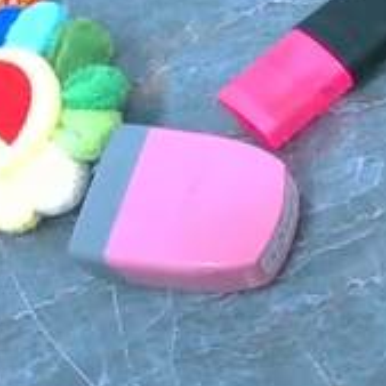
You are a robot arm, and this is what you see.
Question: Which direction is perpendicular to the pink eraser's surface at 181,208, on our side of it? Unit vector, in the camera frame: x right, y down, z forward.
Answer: (-0.30, -0.38, -0.88)

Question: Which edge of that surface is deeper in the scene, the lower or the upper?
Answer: Upper

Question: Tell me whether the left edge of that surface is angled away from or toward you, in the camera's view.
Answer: Away

